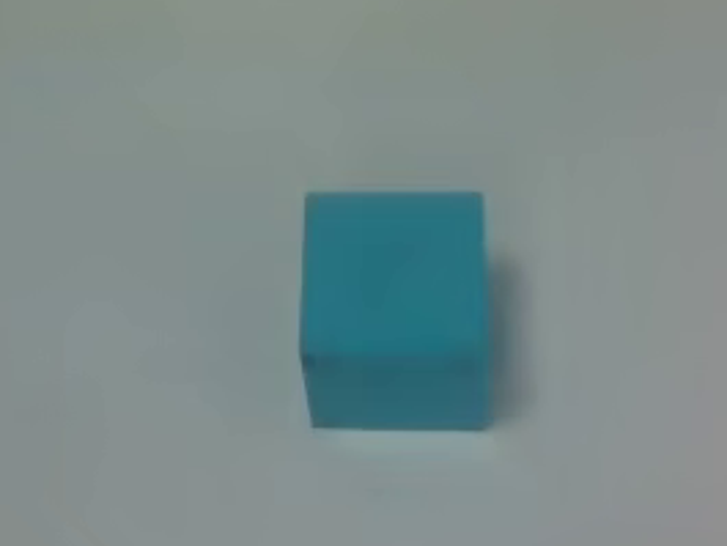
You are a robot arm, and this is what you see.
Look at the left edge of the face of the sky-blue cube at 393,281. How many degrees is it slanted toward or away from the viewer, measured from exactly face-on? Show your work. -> Normal (right, down, forward): [-0.01, -0.46, -0.89]
Result: 0°.
